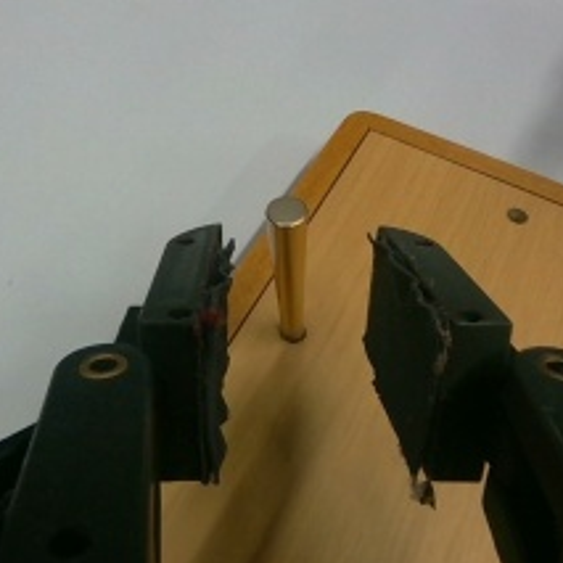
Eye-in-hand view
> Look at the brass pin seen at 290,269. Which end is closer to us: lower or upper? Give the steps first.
Ends: lower 293,342; upper 287,196
Axis, upper to lower (right, down, forward): x=0.03, y=0.61, z=0.79
Result: the upper end
